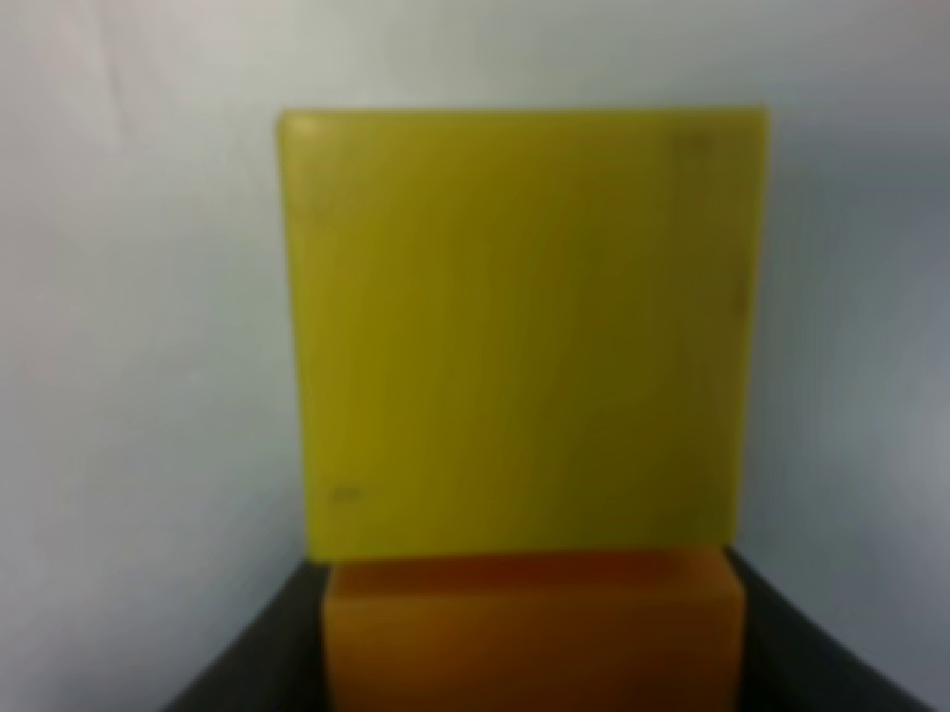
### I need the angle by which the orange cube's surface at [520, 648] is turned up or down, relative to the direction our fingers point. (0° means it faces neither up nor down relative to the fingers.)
Up by 4 deg

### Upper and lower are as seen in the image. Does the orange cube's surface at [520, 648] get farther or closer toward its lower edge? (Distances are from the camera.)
Farther

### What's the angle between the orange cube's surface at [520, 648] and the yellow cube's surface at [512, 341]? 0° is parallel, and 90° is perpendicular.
4 deg

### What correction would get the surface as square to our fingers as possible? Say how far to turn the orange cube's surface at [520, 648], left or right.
Turn it left by 1 deg

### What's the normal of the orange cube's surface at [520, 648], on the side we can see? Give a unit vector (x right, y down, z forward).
(0.04, 0.32, -0.95)

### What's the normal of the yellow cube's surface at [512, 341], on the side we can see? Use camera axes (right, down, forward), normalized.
(0.10, 0.34, -0.94)

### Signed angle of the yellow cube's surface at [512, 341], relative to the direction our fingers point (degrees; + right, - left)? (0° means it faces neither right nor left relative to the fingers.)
4

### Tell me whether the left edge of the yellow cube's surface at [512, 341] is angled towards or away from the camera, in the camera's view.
Towards

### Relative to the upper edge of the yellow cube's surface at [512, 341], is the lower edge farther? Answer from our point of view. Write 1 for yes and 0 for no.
1

